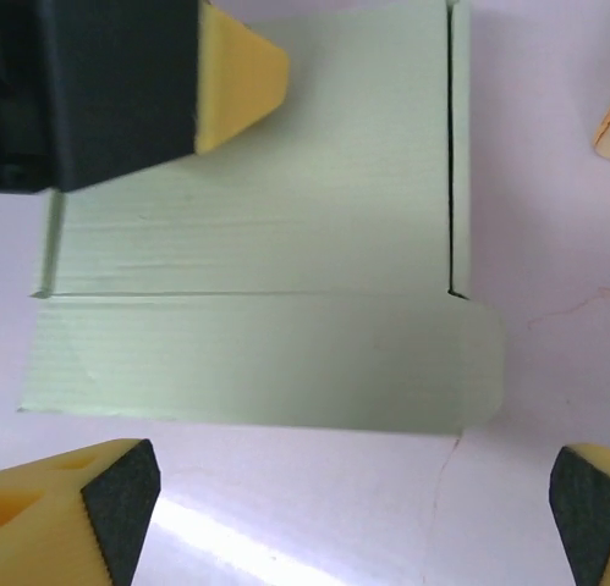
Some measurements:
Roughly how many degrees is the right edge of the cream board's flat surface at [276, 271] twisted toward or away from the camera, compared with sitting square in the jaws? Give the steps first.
Normal (right, down, forward): (-0.29, -0.21, -0.93)
Line between the fingertips: (1.00, 0.01, -0.10)
Result: 12 degrees toward the camera
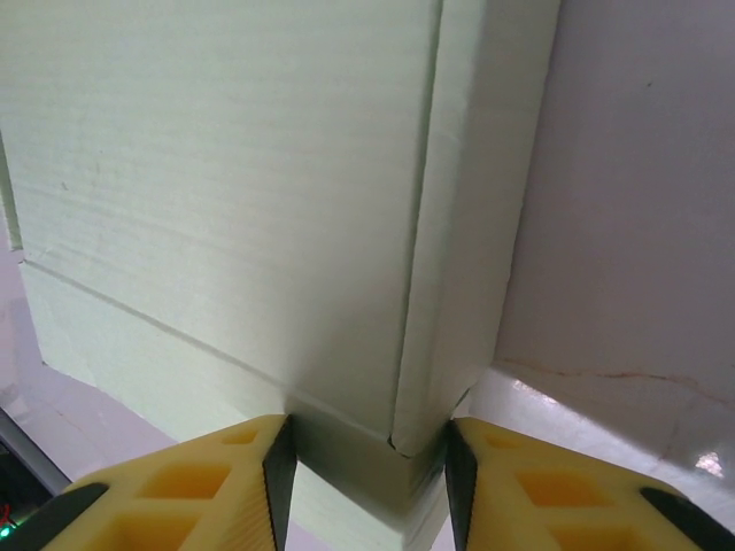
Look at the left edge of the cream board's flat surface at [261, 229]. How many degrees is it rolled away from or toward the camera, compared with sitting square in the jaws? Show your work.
Normal (right, down, forward): (-0.54, 0.24, -0.81)
Line between the fingertips: (1.00, 0.01, 0.00)
Result: 32 degrees away from the camera
